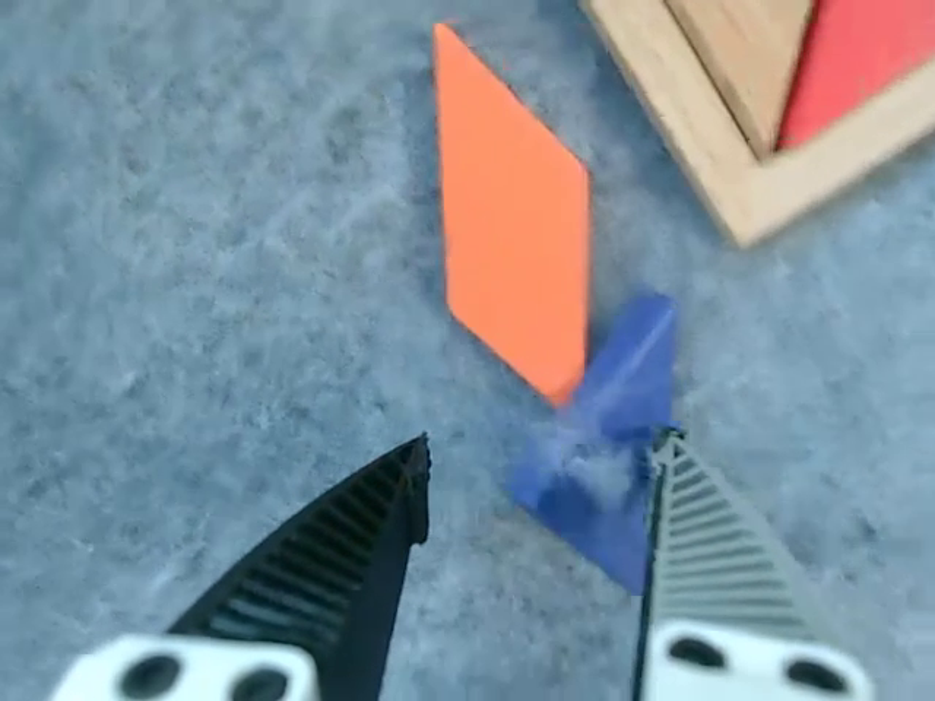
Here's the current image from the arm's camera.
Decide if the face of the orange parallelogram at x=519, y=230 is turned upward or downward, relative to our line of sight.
down

